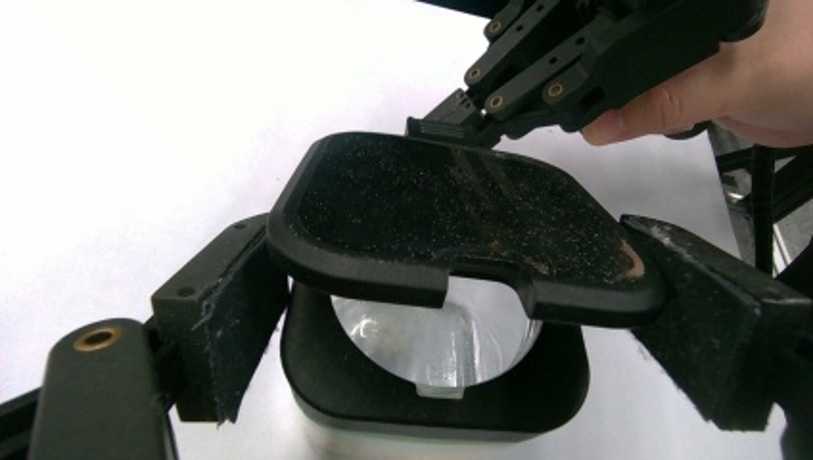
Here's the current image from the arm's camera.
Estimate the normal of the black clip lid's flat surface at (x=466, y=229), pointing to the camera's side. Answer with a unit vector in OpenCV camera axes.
(0.13, -0.82, -0.56)
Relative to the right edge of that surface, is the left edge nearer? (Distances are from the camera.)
yes
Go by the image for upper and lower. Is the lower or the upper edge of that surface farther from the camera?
the upper edge
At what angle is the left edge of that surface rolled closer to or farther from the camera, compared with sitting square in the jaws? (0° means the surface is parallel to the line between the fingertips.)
closer to the camera by 8°
